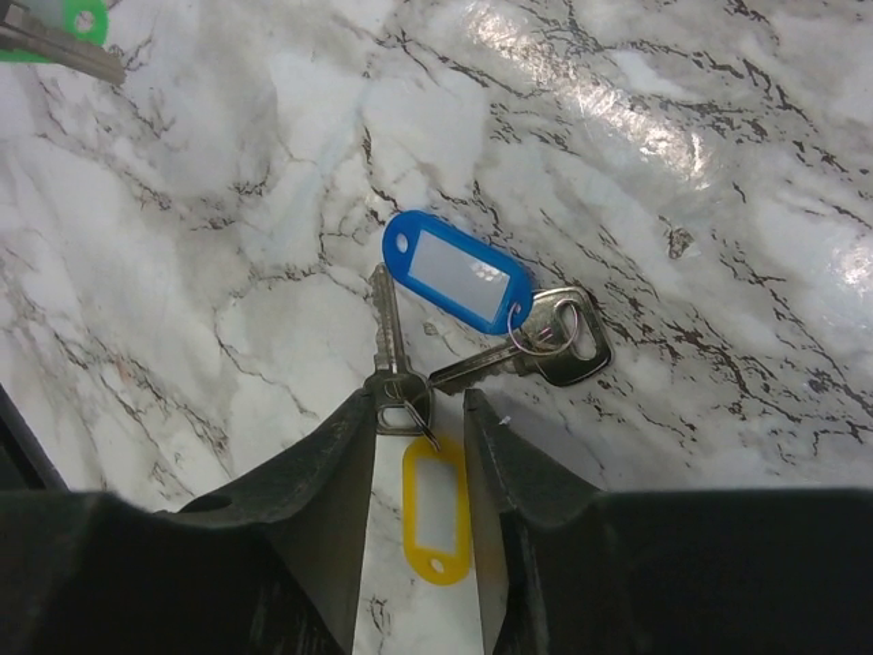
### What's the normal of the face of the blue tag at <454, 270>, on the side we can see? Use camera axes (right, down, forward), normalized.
(-0.51, 0.19, -0.84)

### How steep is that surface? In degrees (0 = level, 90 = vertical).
4 degrees

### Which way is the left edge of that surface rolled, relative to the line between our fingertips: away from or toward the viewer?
away

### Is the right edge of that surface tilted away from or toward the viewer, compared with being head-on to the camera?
toward

